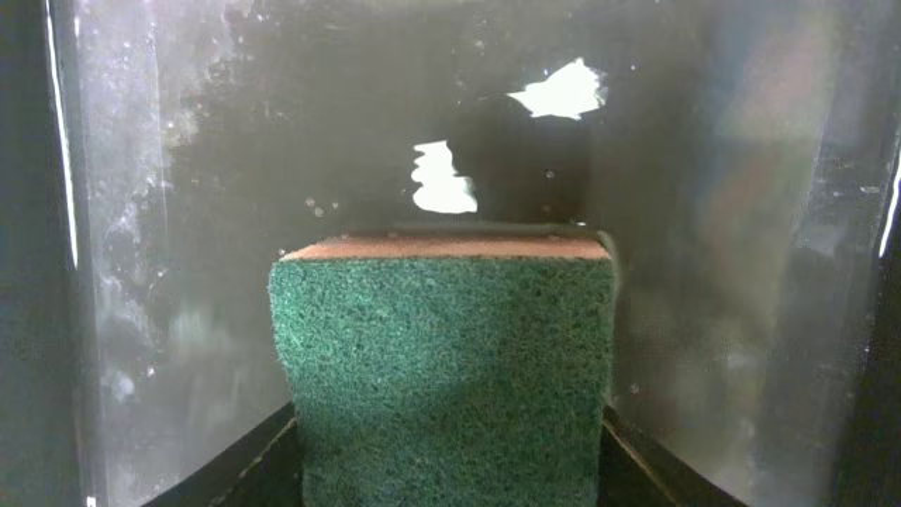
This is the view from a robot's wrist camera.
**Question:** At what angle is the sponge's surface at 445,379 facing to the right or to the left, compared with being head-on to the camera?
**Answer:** to the left by 6 deg

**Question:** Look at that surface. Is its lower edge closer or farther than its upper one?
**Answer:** farther

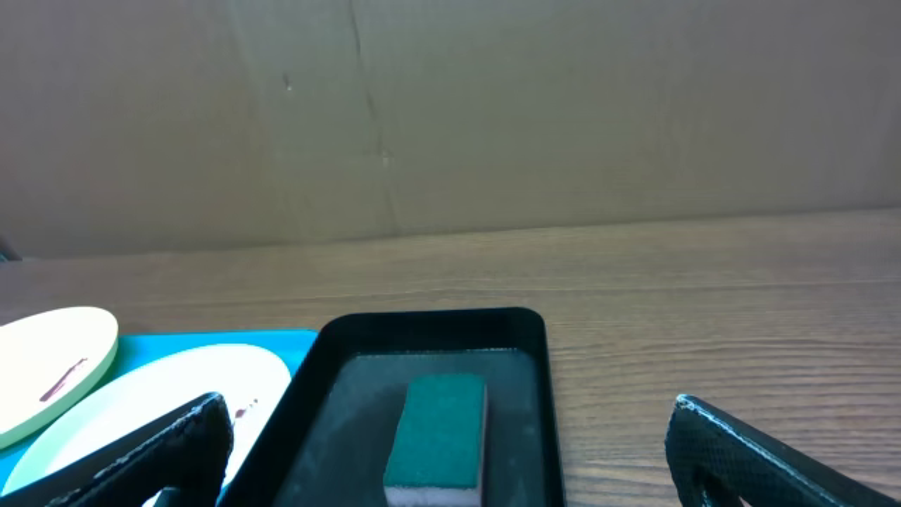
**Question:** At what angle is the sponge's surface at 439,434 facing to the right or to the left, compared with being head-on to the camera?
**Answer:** to the left by 11 deg

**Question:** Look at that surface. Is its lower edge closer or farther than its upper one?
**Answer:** closer

